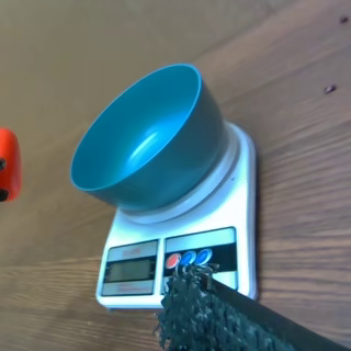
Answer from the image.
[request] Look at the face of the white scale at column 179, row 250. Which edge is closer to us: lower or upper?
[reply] Lower.
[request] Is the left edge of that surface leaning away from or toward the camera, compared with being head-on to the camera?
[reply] Away.
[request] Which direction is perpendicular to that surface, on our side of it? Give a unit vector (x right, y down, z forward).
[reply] [-0.58, -0.52, -0.63]
